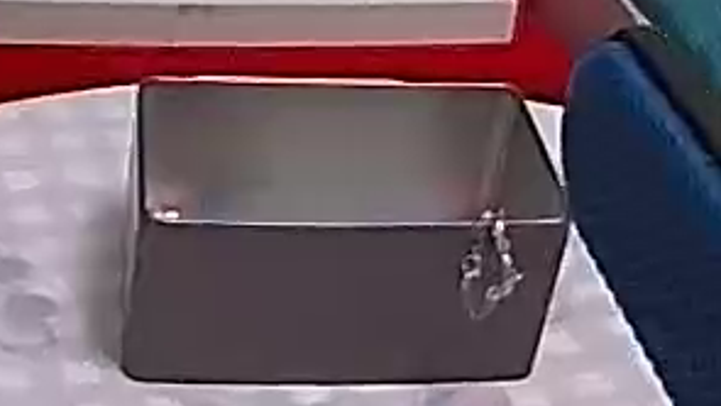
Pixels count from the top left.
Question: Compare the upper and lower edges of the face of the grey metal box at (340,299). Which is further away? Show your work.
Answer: Normal (right, down, forward): (0.14, 0.54, -0.83)
Result: The lower edge.

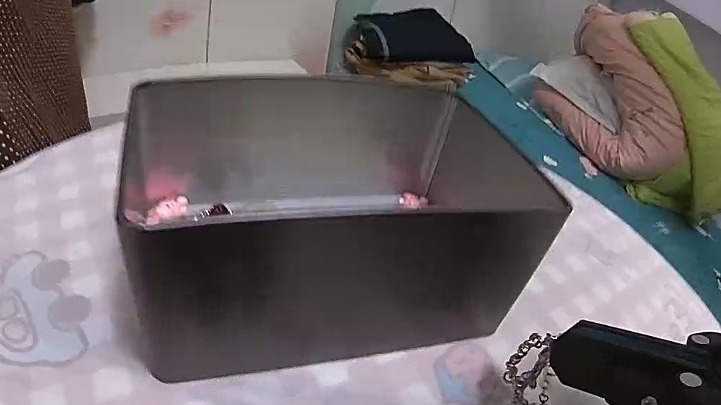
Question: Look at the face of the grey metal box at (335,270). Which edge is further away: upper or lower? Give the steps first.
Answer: Normal (right, down, forward): (0.34, 0.60, -0.73)
Result: The lower edge.

